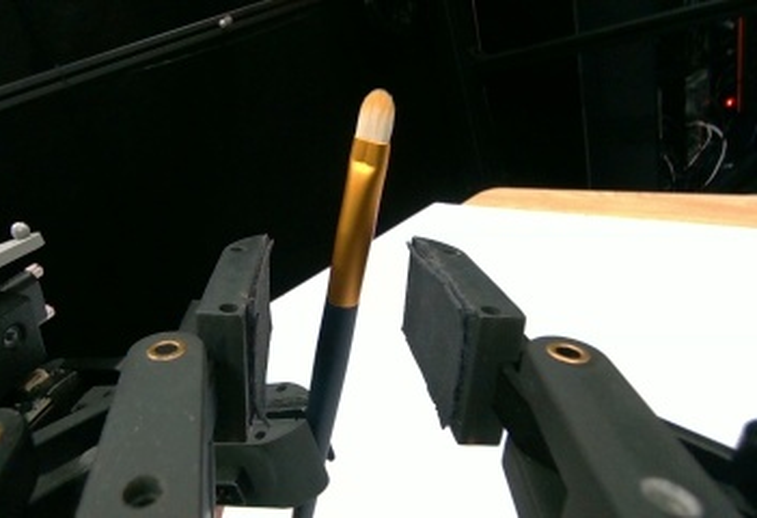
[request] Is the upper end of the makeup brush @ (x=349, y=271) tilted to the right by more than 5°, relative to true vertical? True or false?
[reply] true
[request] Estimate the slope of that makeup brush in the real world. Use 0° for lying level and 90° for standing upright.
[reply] 62°
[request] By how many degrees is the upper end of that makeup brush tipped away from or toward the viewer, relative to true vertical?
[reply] 8° toward the viewer
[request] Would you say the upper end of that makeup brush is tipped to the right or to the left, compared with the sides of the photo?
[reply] to the right
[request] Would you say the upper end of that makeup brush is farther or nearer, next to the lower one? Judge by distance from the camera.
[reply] nearer
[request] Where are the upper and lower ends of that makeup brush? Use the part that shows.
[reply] (x=385, y=90) and (x=312, y=453)
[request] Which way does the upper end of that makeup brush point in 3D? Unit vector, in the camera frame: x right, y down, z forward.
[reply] [0.20, -0.88, -0.43]
